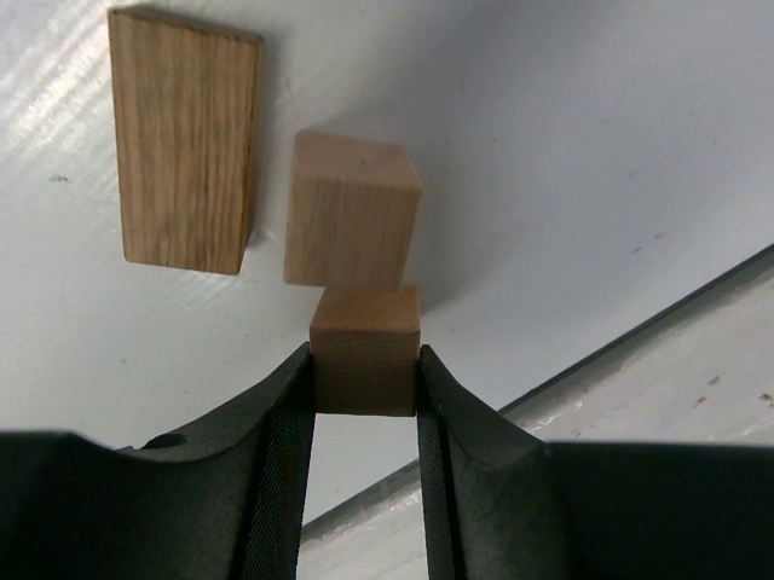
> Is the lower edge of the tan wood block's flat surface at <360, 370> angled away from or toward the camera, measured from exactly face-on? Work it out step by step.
Normal (right, down, forward): [-0.01, 0.47, -0.88]
Result: Away from the camera.
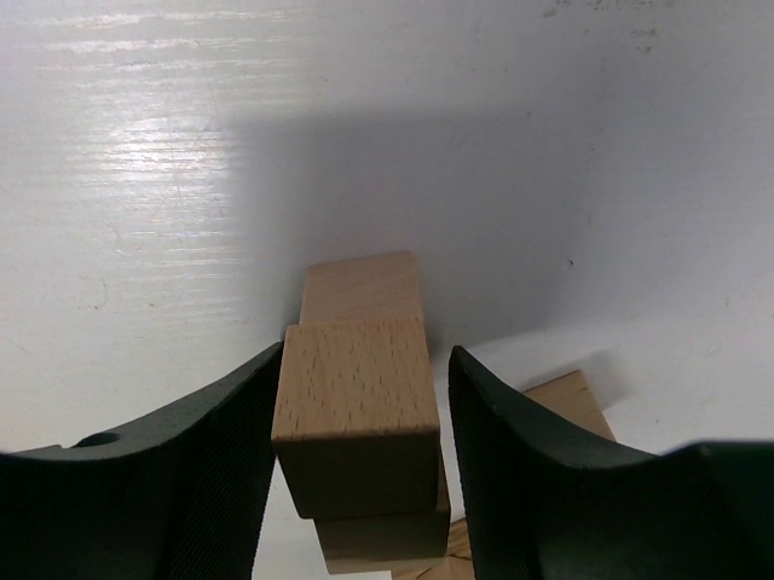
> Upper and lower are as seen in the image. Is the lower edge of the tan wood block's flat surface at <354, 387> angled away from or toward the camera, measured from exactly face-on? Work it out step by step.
Normal (right, down, forward): [-0.04, -0.75, -0.66]
Result: Toward the camera.
